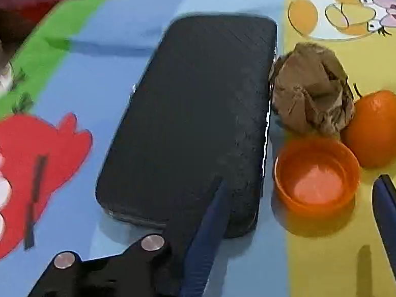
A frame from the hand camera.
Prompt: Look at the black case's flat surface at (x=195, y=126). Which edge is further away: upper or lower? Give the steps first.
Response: Normal (right, down, forward): (-0.19, -0.54, -0.82)
Result: The upper edge.

